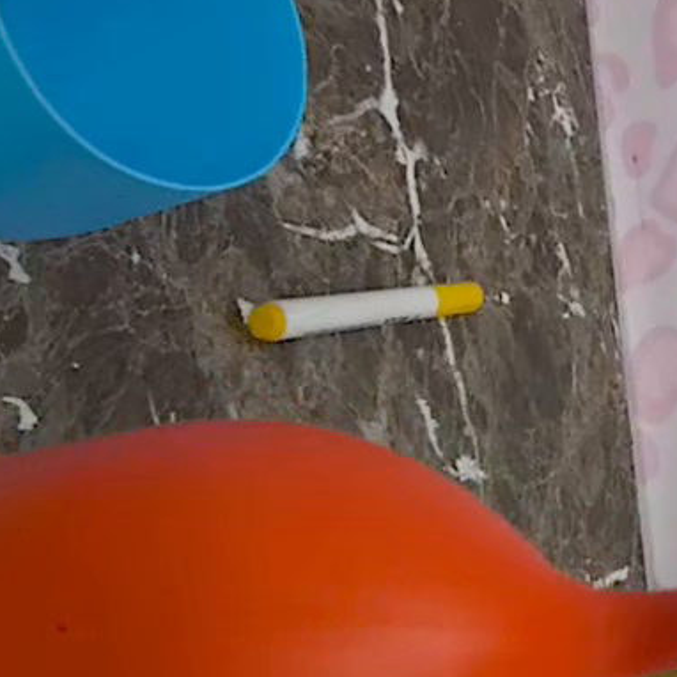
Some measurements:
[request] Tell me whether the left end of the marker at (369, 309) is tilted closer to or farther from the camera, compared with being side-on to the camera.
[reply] Closer.
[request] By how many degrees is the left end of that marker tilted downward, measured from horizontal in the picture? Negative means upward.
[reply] 6
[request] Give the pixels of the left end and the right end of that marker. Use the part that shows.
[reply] (246, 323) and (485, 296)
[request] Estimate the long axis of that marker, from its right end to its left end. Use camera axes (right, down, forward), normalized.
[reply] [-0.67, 0.08, -0.74]
